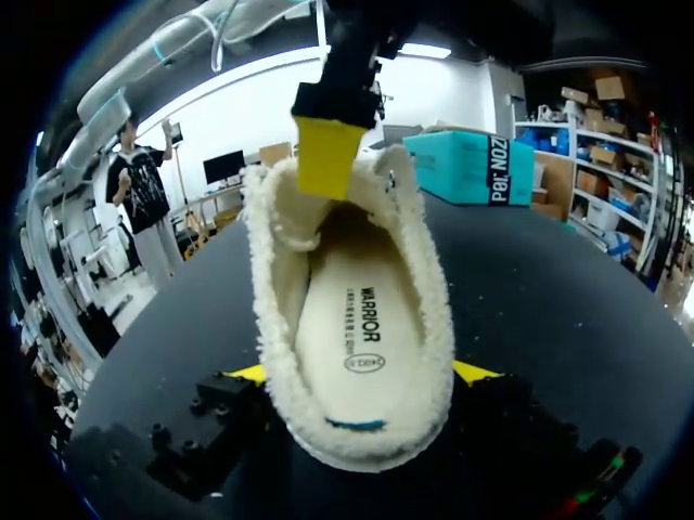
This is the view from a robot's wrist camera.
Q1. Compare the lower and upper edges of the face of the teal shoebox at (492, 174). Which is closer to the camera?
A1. the upper edge

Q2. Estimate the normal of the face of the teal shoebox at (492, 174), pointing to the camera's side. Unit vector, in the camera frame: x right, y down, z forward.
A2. [0.05, 0.46, -0.89]

